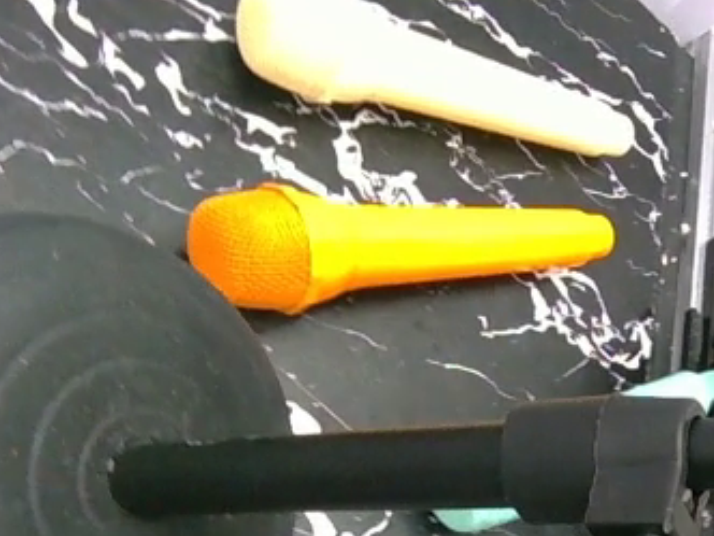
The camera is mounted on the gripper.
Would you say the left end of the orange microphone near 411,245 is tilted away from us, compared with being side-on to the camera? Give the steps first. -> Ends: left 188,254; right 613,238
Axis, right to left (right, down, forward): (-0.77, 0.08, -0.63)
Result: no
